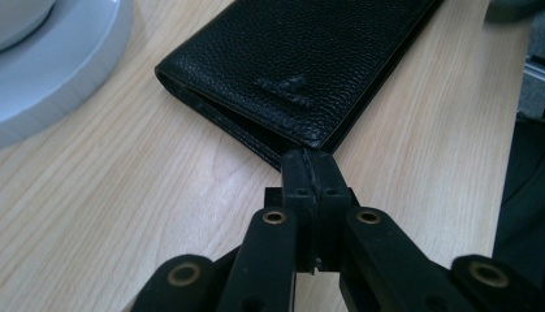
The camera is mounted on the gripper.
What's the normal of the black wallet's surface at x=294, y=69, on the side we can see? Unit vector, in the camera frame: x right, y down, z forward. (0.04, -0.42, -0.91)
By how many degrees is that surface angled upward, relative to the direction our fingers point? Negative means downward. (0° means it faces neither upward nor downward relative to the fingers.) 42
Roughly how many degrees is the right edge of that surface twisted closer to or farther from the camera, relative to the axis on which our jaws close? Farther by 3°.
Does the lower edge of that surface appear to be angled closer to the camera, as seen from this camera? Yes.
